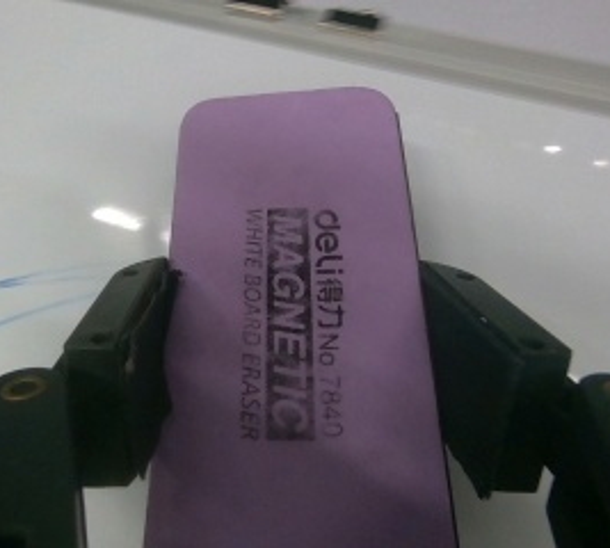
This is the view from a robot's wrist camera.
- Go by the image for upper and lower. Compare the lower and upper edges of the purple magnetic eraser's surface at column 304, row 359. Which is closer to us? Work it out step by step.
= Normal (right, down, forward): [0.00, -0.36, -0.93]
Result: lower
